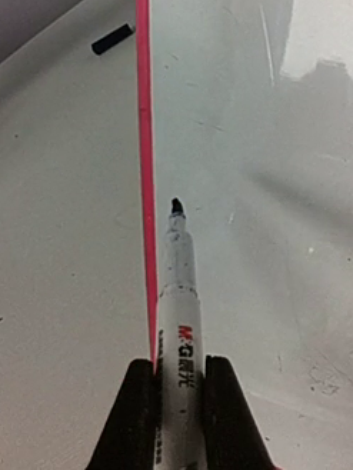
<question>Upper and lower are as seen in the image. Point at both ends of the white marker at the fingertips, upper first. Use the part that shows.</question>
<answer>x=176, y=199 and x=182, y=469</answer>
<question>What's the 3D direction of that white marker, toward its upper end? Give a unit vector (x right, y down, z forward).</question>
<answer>[-0.01, -0.63, 0.78]</answer>
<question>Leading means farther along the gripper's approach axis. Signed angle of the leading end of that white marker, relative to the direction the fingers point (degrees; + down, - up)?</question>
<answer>0</answer>
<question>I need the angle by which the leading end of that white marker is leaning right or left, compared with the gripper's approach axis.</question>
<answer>1 degree left</answer>
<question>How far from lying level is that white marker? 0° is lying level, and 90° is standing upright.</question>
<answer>19 degrees</answer>
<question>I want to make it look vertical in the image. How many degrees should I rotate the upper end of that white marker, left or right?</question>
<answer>turn it 1 degree right</answer>
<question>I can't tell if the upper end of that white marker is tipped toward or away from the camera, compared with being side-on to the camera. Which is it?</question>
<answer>away</answer>
